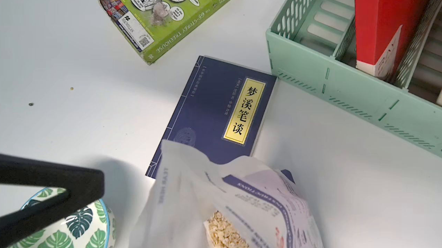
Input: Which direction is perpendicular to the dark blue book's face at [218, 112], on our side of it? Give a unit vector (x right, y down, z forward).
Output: x=-0.28, y=-0.33, z=-0.90
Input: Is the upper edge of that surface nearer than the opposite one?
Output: Nope
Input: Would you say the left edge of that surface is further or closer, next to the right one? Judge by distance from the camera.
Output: Further
